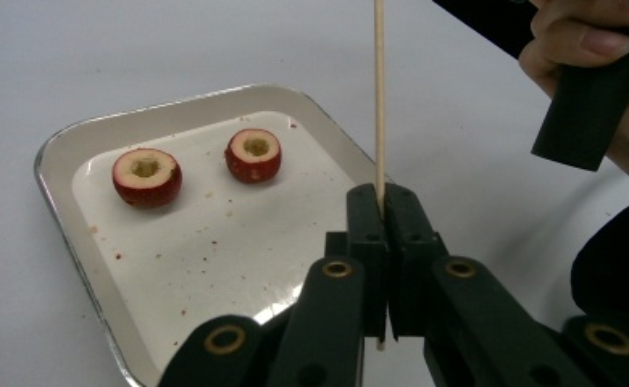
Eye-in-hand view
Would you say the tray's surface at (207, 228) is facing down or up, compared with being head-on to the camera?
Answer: Up
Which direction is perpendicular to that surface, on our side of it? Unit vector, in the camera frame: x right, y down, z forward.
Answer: (0.21, -0.62, -0.76)
